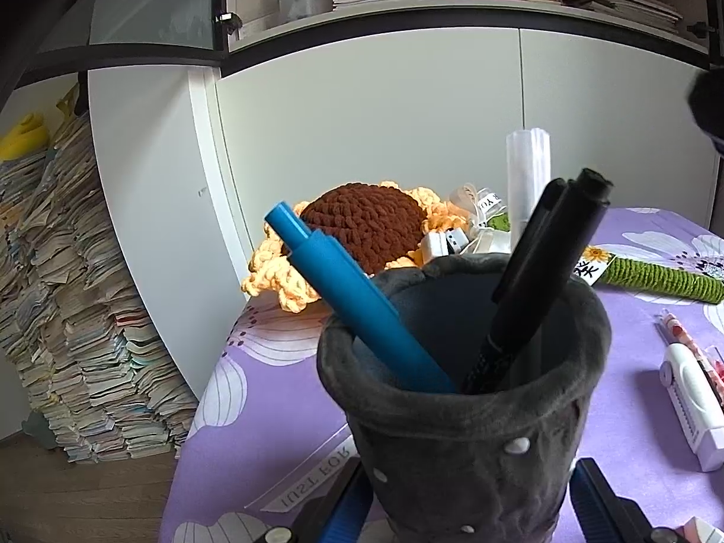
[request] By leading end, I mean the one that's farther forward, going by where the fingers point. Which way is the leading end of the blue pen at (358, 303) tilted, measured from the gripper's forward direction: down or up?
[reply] down
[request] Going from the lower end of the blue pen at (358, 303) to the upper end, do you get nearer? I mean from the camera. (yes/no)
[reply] yes
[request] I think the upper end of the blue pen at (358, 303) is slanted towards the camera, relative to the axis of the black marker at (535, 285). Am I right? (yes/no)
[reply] no
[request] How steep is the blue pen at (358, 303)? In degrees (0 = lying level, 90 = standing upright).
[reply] 62 degrees
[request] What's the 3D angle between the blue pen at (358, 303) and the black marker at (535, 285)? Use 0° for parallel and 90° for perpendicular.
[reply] 50 degrees
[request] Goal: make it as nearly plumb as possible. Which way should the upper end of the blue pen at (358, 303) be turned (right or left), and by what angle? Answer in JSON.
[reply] {"turn": "right", "degrees": 26}
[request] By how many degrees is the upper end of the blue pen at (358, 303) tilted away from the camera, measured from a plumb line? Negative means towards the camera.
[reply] 12
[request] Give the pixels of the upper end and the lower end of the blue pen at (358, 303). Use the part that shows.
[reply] (275, 205) and (445, 401)
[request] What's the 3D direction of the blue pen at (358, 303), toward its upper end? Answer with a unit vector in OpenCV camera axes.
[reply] (-0.63, -0.76, -0.18)
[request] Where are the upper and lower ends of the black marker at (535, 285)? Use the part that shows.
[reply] (595, 171) and (474, 399)
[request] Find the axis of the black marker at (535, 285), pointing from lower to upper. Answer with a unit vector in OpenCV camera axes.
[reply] (0.11, -0.81, -0.57)
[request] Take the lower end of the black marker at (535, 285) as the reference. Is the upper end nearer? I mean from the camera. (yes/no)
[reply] yes
